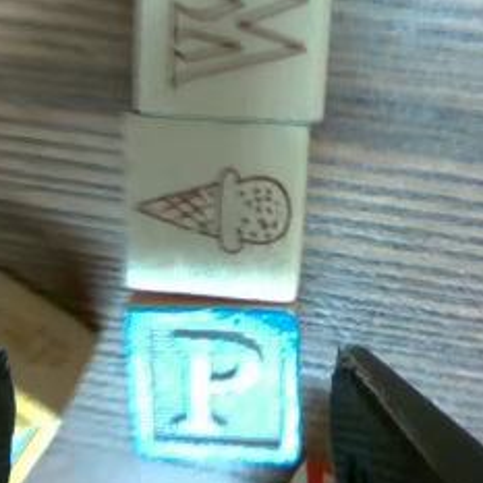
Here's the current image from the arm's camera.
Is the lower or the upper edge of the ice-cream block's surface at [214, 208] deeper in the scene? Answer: Lower.
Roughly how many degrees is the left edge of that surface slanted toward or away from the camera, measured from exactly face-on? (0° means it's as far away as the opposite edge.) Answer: 5 degrees away.
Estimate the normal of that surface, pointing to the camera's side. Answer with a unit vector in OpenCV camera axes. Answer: x=-0.04, y=0.35, z=-0.93
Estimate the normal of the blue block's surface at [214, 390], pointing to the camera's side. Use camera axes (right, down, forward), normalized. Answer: x=-0.03, y=0.38, z=-0.92
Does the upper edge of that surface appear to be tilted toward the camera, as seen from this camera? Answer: Yes.
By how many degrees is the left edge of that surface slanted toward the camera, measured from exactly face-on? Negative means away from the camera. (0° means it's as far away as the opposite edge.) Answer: -5
